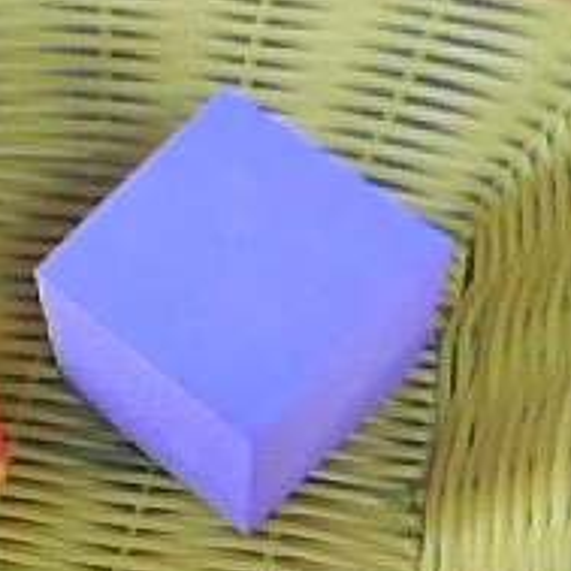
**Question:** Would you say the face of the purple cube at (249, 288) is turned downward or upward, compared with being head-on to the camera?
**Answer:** upward

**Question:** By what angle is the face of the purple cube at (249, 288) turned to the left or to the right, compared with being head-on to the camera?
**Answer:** 1° to the right

